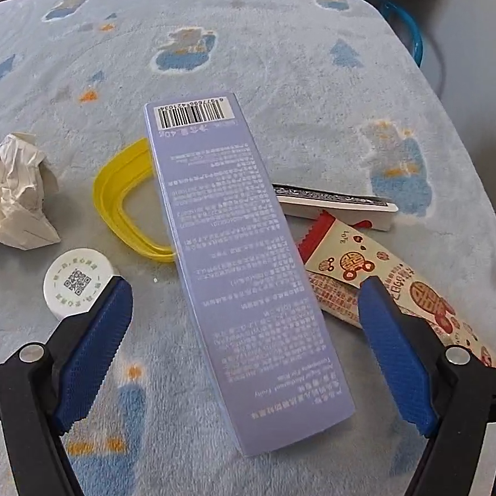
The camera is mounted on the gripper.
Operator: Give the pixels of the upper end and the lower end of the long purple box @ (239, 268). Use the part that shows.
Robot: (185, 92) and (297, 442)
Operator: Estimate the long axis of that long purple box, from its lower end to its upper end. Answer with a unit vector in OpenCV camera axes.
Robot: x=-0.30, y=-0.91, z=0.29
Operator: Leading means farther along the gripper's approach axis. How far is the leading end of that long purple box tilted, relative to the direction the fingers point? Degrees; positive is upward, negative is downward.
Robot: 49
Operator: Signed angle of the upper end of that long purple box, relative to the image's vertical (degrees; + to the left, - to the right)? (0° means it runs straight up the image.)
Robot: 18
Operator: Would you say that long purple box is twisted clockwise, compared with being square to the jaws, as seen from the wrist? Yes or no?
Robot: no
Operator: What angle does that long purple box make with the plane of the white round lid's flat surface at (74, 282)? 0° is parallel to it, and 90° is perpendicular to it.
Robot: 9°
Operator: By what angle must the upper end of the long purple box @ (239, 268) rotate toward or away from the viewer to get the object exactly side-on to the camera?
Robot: turn it 19° toward the viewer
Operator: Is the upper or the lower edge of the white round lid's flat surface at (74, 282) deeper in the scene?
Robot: upper
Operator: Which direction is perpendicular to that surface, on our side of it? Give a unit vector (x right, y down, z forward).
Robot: x=0.06, y=-0.48, z=-0.87
